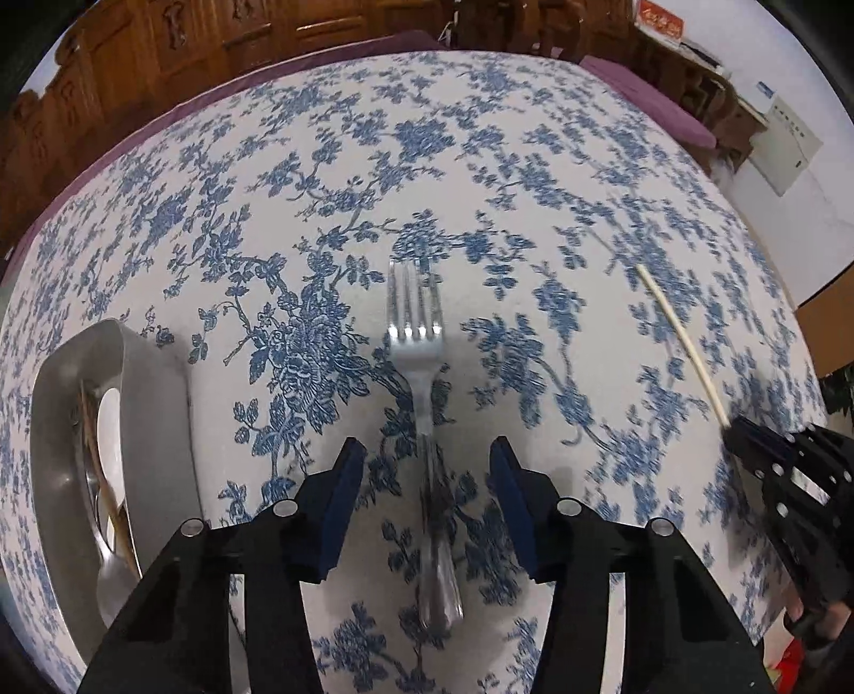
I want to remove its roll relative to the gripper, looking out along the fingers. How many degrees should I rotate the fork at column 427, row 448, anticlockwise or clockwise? Turn it 6 deg clockwise
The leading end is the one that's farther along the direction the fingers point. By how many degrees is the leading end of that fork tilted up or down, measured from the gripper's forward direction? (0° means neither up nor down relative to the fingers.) 57 deg up
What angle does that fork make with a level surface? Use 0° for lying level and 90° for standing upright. 2 deg
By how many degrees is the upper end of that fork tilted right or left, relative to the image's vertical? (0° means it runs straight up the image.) 5 deg left
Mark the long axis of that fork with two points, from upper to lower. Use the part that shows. column 411, row 258 and column 444, row 634
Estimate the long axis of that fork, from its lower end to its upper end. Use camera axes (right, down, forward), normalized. [-0.09, -0.93, 0.35]
